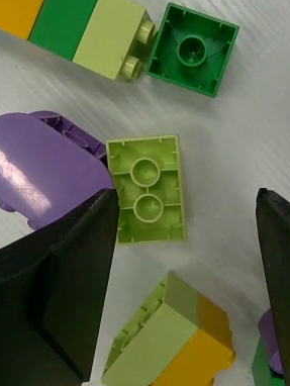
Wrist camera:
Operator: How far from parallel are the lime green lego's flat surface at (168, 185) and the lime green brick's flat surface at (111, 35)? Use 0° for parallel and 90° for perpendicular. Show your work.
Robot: Normal (right, down, forward): [-0.09, 0.23, -0.97]
Other normal: [-0.12, 0.23, -0.97]
Result: 2 degrees
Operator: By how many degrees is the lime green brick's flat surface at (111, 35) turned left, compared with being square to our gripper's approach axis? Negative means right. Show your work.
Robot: Normal (right, down, forward): [-0.12, 0.23, -0.97]
Fingers: [0.07, -0.83, 0.55]
Result: 0
